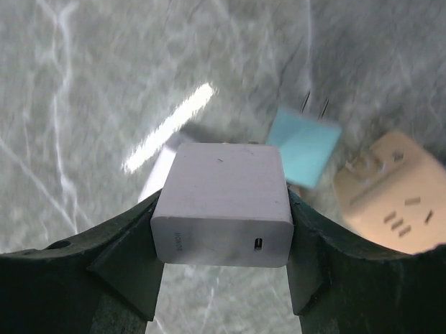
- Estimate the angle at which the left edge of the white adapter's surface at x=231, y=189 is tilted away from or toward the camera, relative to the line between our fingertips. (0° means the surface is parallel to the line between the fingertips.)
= 1° toward
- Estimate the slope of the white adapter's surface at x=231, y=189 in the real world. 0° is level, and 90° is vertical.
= 82°
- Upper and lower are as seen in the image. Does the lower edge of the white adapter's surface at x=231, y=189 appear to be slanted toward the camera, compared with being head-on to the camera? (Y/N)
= Y
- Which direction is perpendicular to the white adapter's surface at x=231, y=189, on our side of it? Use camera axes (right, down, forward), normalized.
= (-0.01, -0.84, -0.55)
